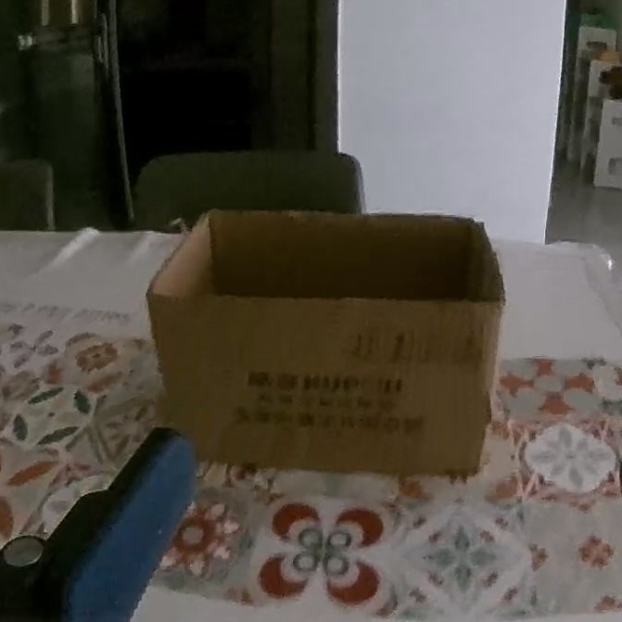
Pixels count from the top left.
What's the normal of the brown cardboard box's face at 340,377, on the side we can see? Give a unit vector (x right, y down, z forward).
x=-0.15, y=0.51, z=-0.84

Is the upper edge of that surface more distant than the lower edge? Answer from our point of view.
nope

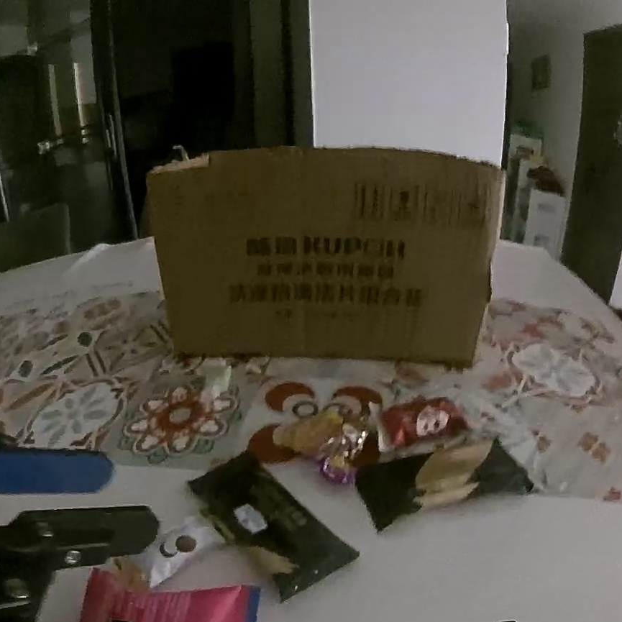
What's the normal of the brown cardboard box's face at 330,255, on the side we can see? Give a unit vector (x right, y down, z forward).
x=-0.11, y=0.43, z=-0.90

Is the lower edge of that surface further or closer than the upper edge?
further

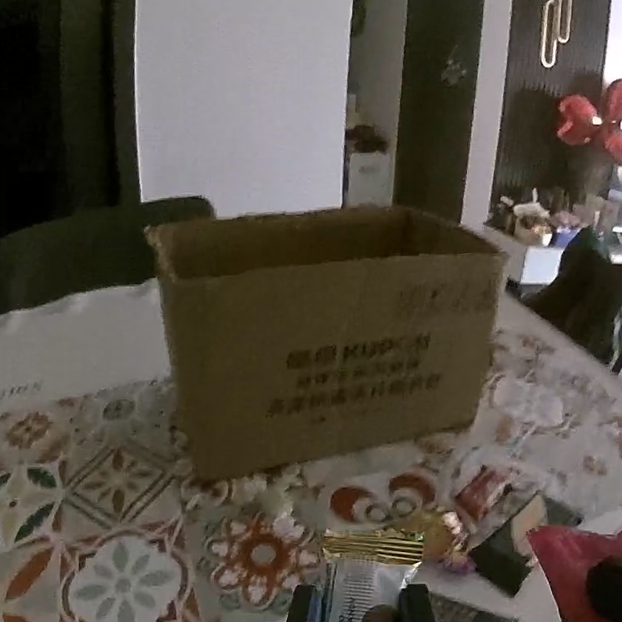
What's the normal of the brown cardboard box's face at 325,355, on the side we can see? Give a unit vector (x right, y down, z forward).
x=0.31, y=0.41, z=-0.86

